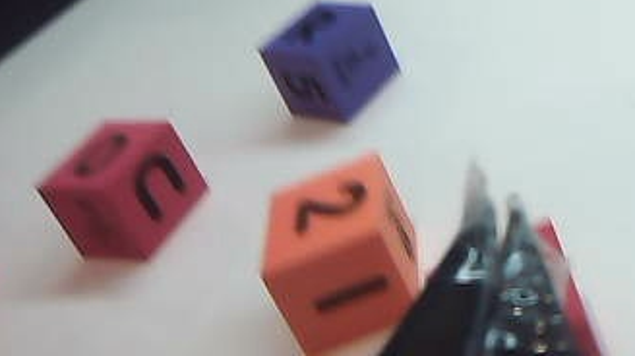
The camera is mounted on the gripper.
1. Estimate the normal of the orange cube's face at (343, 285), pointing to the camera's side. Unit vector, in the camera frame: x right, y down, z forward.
(-0.03, 0.60, -0.80)
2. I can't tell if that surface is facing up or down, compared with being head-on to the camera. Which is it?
down
